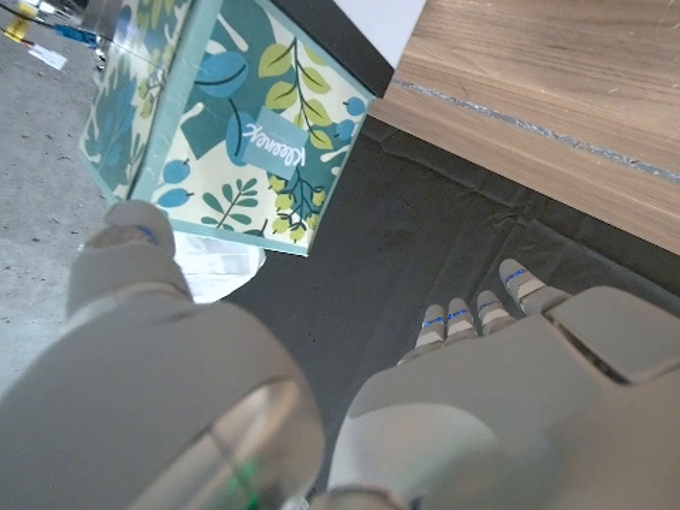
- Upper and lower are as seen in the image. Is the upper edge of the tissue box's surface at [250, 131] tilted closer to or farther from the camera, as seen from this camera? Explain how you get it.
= Normal (right, down, forward): [0.58, 0.44, -0.68]
Result: Closer to the camera
